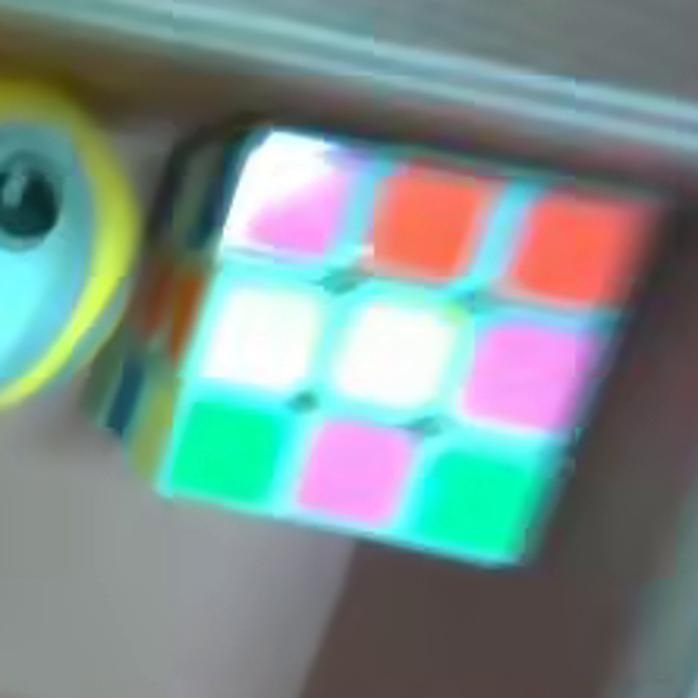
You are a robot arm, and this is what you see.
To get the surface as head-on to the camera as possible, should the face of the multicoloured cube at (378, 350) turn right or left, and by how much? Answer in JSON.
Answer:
{"turn": "left", "degrees": 23}
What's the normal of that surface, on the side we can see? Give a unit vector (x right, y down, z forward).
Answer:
[0.37, 0.13, -0.92]
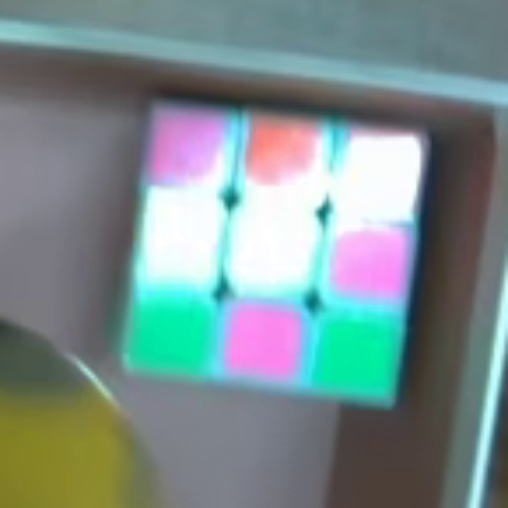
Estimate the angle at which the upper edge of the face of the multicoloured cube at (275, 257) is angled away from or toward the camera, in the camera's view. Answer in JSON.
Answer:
{"direction": "none", "degrees": 0}
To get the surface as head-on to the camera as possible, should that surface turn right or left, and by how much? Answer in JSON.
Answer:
{"turn": "left", "degrees": 10}
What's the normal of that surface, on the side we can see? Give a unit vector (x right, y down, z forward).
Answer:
[0.16, -0.01, -0.99]
